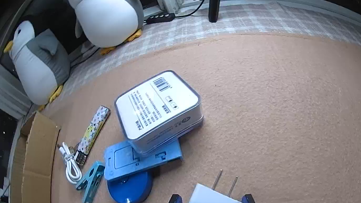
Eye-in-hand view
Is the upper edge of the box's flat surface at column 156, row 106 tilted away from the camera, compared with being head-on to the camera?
Yes
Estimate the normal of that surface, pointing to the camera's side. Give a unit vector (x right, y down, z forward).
[-0.20, -0.71, -0.68]
